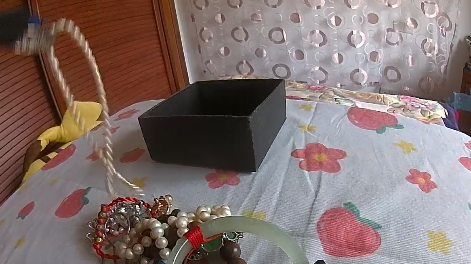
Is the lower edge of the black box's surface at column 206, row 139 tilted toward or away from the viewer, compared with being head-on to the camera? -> away
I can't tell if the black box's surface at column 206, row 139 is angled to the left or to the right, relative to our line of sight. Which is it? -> left
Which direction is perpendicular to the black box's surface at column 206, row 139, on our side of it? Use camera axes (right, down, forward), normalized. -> x=-0.37, y=0.45, z=-0.81
